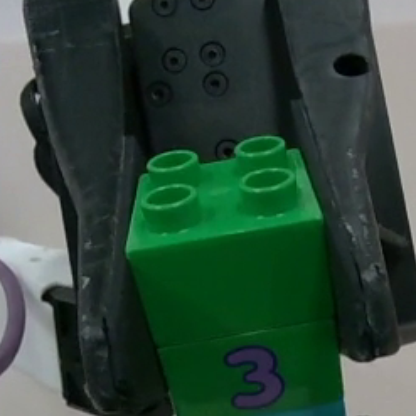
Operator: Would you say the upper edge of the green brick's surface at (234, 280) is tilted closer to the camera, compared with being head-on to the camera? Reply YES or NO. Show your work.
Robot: Normal (right, down, forward): x=-0.04, y=0.29, z=-0.96
Result: YES
